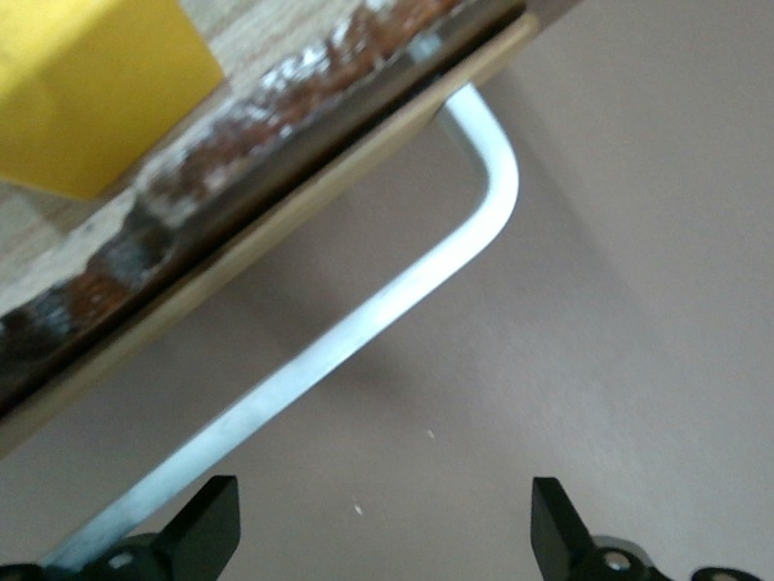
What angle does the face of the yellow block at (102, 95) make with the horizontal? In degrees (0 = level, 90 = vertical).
89°.
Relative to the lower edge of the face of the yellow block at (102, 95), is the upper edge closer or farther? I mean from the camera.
Closer.
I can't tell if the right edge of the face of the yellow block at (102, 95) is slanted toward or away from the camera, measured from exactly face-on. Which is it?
Away.
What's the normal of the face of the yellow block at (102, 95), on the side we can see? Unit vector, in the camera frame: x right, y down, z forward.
(0.65, 0.75, 0.06)
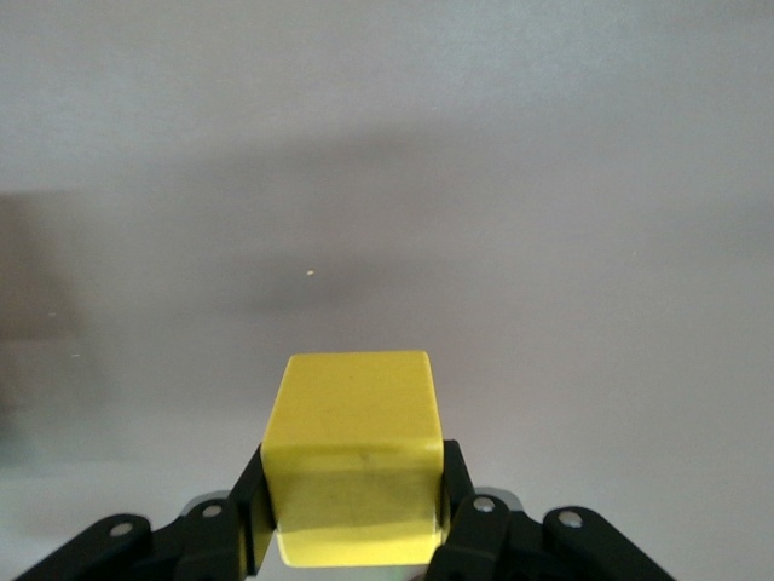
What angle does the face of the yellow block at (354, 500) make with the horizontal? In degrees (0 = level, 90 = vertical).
6°.
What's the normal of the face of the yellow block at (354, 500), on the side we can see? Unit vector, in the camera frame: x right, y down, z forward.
(0.00, 0.38, -0.93)
